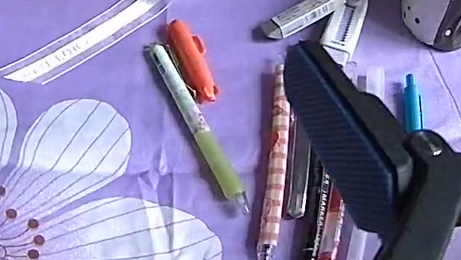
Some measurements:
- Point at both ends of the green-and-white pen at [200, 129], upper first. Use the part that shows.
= [153, 43] and [246, 214]
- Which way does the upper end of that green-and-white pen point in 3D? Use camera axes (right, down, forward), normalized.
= [-0.47, -0.79, 0.39]
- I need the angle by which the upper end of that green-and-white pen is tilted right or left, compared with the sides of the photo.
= 29° left
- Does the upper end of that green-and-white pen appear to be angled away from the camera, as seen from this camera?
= yes
